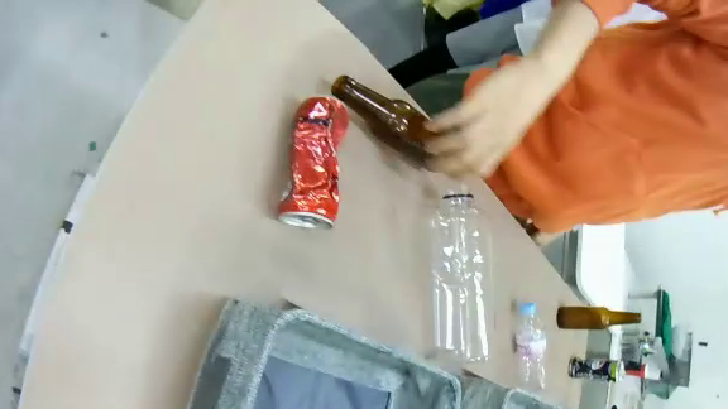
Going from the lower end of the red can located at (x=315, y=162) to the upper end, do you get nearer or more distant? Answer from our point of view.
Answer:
more distant
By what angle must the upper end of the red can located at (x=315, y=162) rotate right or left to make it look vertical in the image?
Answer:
turn it left by 7 deg
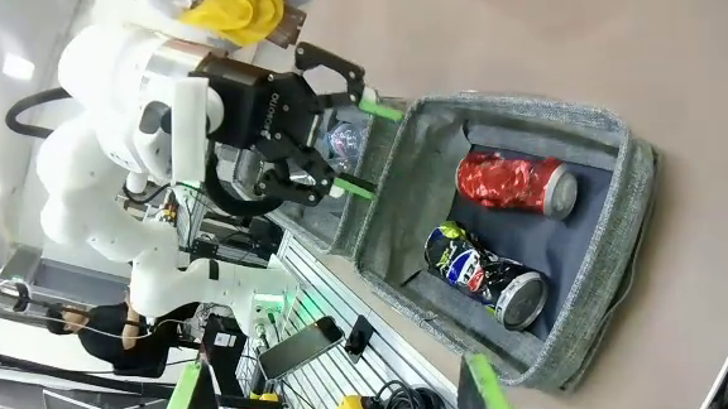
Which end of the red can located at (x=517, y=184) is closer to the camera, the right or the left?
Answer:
right
